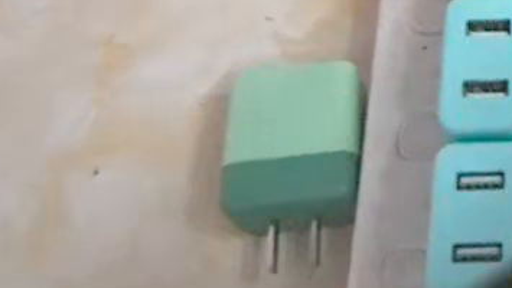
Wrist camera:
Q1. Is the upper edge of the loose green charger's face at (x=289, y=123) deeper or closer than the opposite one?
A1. Deeper.

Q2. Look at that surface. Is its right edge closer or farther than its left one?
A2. Closer.

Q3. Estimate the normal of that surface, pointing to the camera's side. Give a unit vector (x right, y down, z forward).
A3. x=-0.26, y=-0.44, z=-0.86

